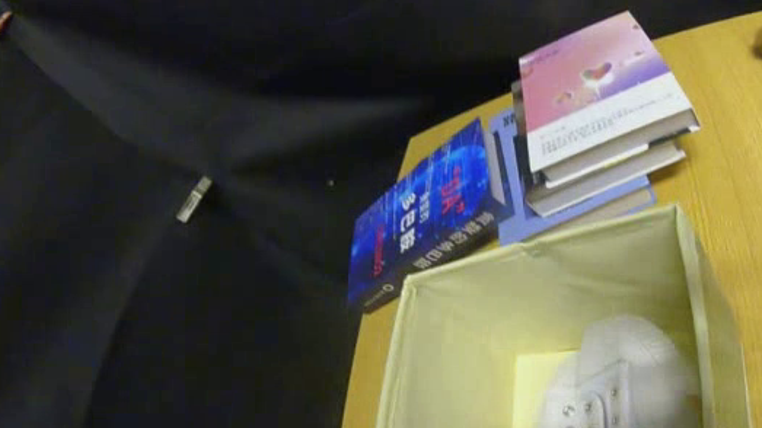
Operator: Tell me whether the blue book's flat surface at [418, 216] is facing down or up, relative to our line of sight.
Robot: up
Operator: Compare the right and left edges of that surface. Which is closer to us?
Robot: the right edge
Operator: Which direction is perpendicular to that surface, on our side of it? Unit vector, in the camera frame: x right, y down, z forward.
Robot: (-0.82, -0.40, -0.41)
